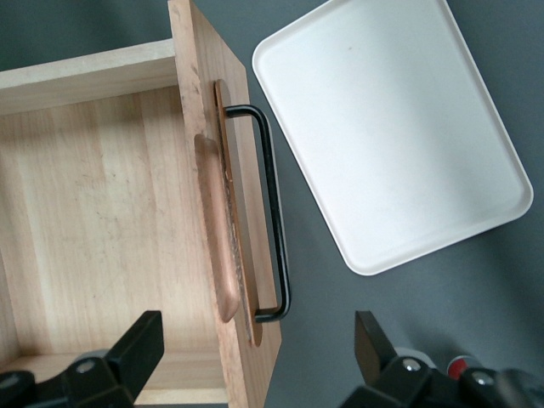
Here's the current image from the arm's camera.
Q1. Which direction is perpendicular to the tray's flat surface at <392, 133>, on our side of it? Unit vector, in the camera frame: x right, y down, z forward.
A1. (-0.18, 0.11, -0.98)

